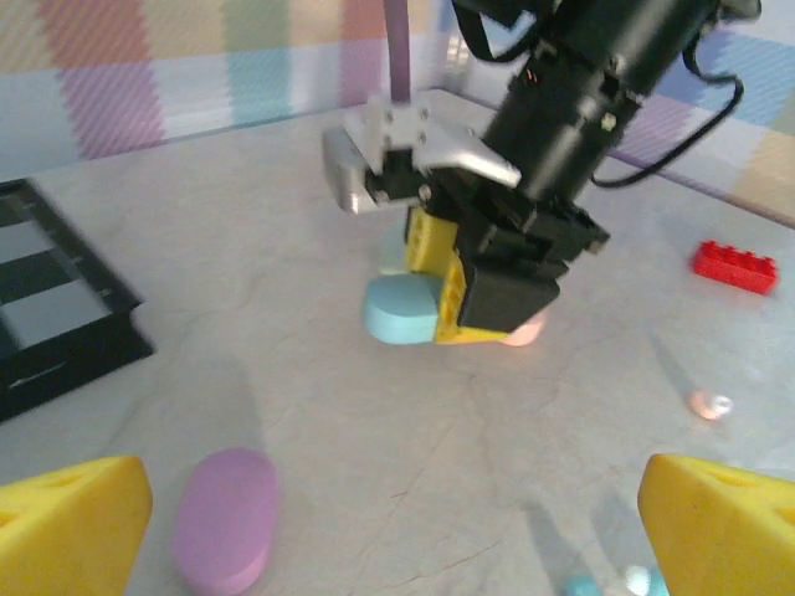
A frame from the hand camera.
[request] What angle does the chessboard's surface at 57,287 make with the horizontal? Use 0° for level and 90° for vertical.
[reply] 0°
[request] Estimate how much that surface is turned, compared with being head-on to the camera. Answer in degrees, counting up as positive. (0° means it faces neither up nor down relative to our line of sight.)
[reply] 54
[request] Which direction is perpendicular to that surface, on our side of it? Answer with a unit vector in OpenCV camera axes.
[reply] x=0.14, y=-0.77, z=-0.62
